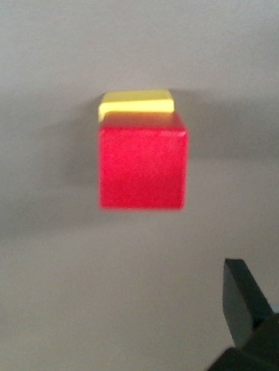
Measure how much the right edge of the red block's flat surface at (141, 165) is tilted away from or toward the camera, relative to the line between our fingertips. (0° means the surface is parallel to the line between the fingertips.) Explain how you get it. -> Normal (right, down, forward): (-0.04, 0.38, -0.93)
Line between the fingertips: (1.00, -0.02, 0.01)
Result: 3° toward
